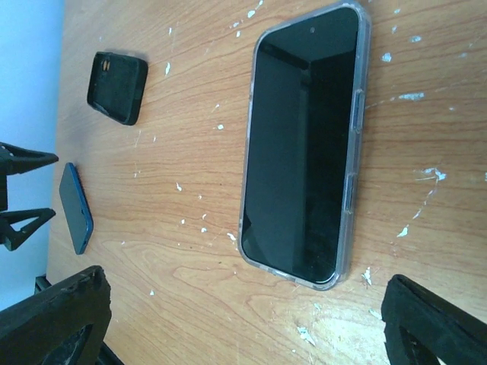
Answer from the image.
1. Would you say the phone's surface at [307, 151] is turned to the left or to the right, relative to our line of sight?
left
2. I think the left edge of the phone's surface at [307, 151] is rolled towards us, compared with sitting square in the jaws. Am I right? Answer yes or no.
no
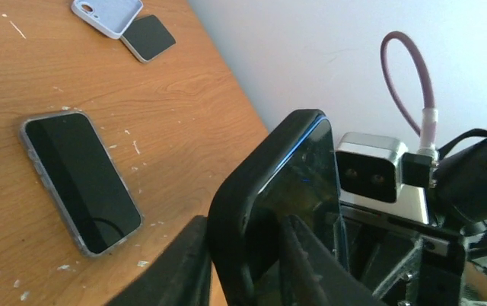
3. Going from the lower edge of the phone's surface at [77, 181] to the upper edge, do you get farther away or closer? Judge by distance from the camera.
farther away
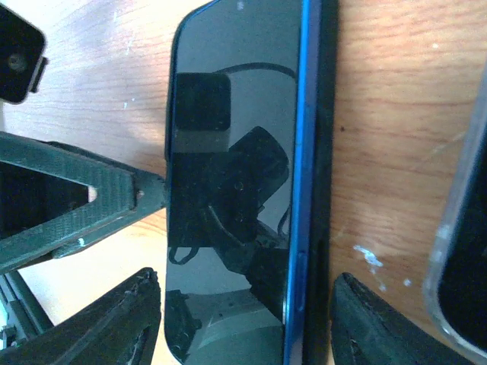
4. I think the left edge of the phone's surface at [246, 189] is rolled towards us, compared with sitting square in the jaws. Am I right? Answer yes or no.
no
